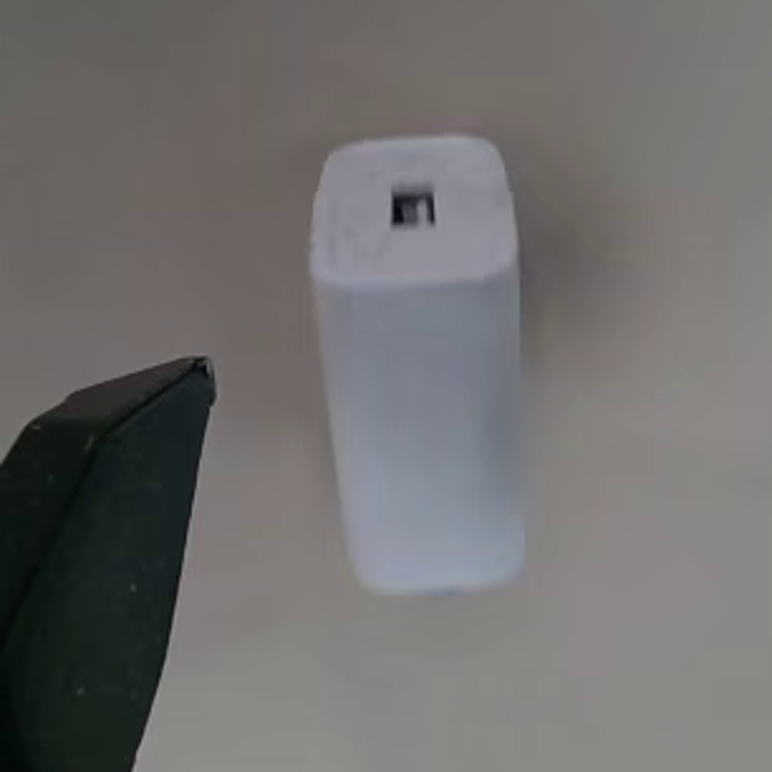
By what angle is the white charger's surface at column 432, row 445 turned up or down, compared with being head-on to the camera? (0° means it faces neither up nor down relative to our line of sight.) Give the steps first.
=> Normal (right, down, forward): x=-0.01, y=0.59, z=-0.80
Result: down by 40°
